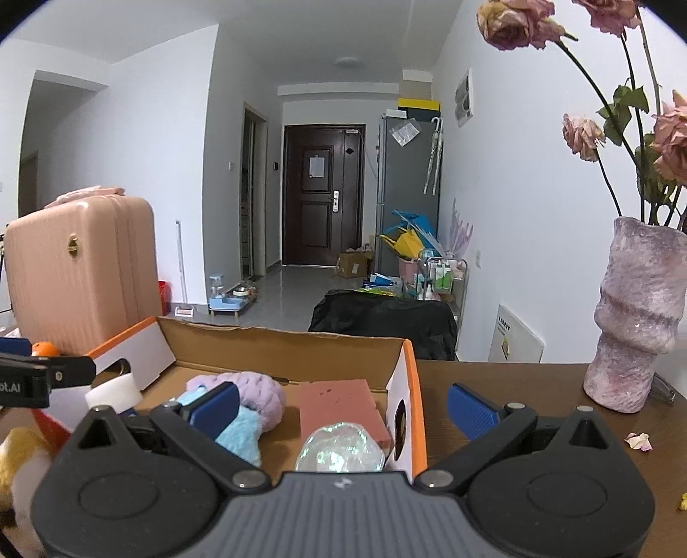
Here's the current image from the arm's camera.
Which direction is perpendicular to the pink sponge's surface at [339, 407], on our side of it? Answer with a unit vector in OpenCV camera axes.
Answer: x=0.03, y=-0.97, z=-0.24
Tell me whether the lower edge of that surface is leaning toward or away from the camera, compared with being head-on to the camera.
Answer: toward
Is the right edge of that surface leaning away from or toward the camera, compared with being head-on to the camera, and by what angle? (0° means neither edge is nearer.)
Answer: away by 2°
